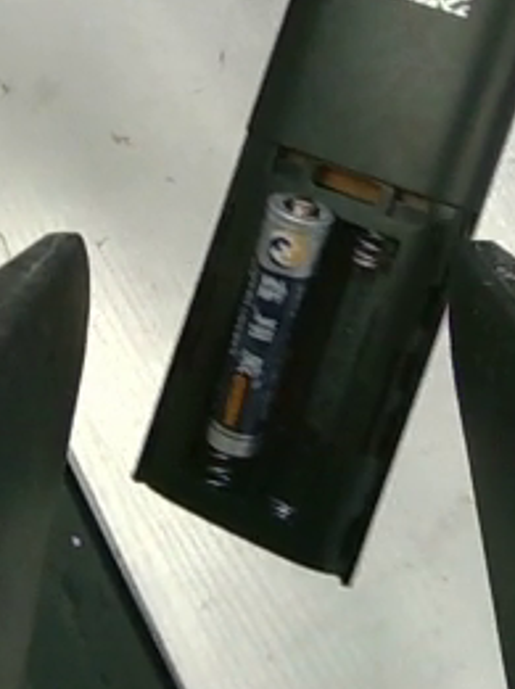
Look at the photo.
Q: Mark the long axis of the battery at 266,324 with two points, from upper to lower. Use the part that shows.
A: 305,197 and 225,457
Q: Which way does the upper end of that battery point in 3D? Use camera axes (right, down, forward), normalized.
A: (0.29, -0.92, -0.26)
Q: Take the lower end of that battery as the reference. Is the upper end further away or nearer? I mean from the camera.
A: nearer
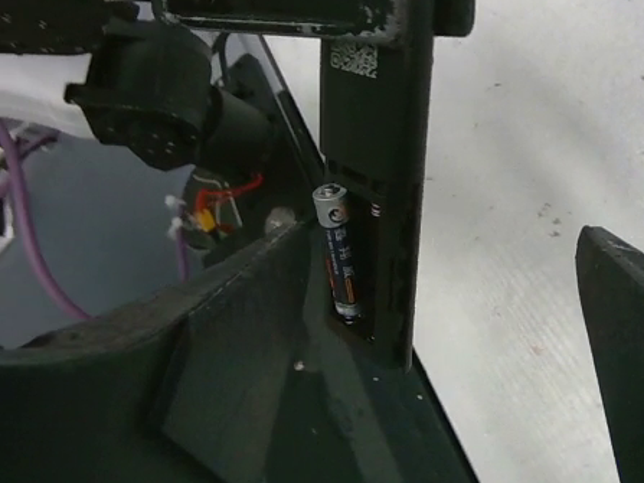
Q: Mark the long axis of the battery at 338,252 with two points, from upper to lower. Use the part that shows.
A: 328,184 and 349,321
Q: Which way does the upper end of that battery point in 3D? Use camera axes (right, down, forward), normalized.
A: (-0.15, -0.87, -0.47)
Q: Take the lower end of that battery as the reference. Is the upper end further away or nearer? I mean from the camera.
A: nearer
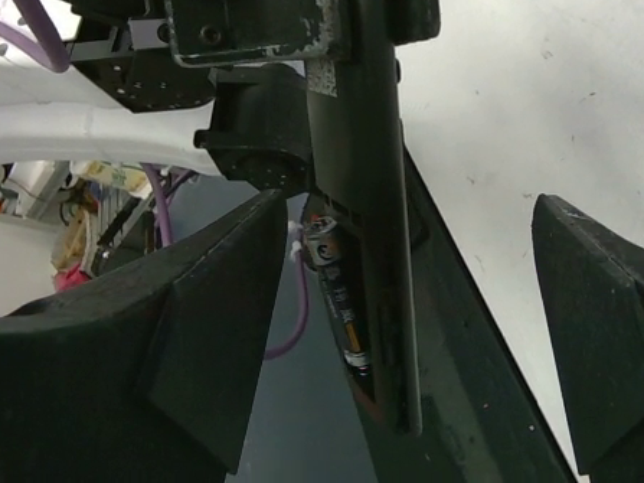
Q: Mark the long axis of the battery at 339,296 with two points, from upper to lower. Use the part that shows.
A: 316,218 and 363,378
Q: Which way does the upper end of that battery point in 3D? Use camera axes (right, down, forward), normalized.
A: (-0.27, -0.90, -0.35)
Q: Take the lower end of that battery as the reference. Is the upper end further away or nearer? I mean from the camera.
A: nearer
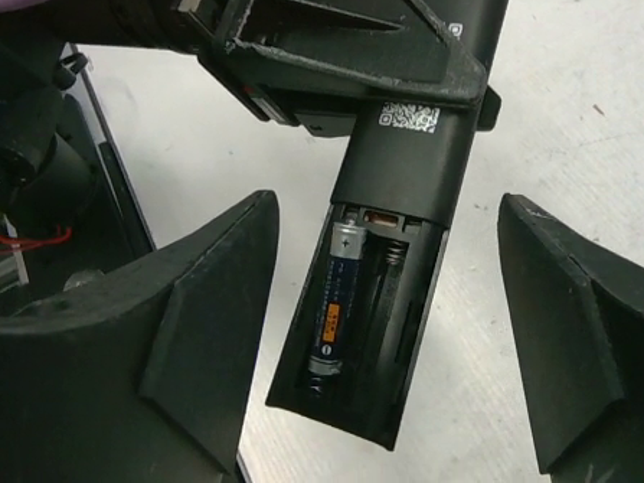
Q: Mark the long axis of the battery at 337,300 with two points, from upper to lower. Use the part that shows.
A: 352,219 and 320,388
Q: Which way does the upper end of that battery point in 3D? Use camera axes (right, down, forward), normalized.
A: (0.18, -0.98, 0.06)
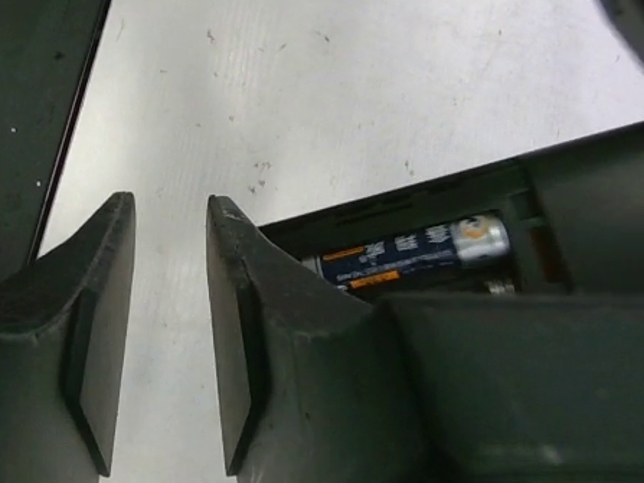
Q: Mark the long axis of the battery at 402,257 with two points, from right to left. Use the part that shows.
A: 506,233 and 306,278
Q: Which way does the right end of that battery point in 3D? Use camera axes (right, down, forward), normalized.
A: (0.94, -0.25, -0.24)
